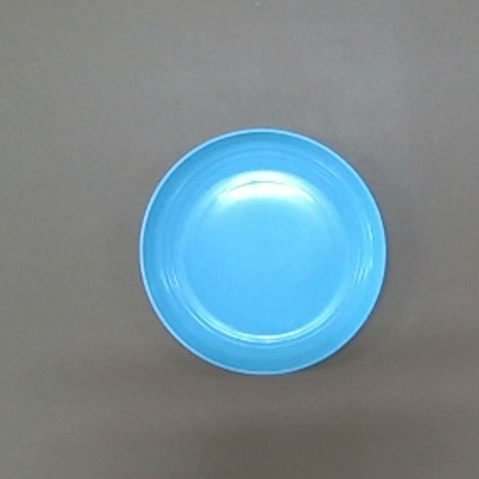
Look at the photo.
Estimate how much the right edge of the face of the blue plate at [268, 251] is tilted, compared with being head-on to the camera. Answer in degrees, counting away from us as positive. -4
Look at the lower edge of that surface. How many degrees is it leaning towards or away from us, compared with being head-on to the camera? 3° away
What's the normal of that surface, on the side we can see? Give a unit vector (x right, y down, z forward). [-0.11, 0.03, -0.99]
